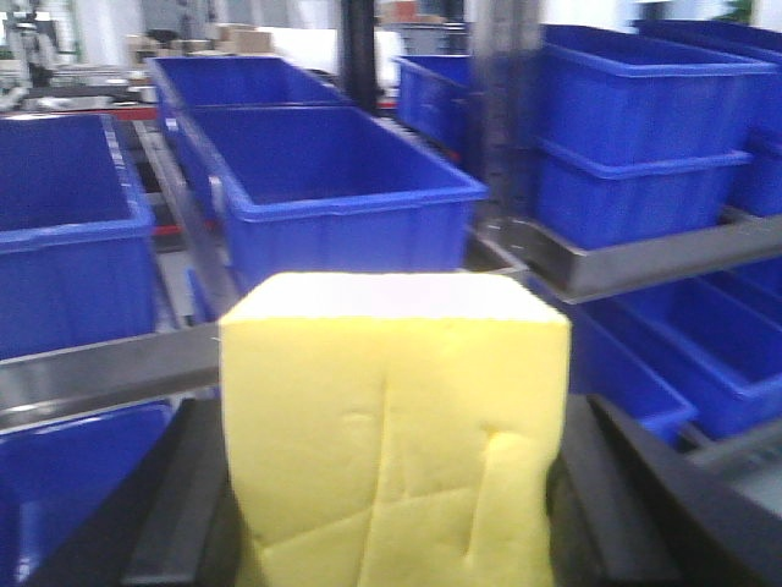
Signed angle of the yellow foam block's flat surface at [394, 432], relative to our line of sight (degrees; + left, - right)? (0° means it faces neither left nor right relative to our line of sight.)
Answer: -8
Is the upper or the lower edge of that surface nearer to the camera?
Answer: Upper.
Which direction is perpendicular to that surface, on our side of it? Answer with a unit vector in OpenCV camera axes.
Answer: (0.12, 0.19, -0.98)
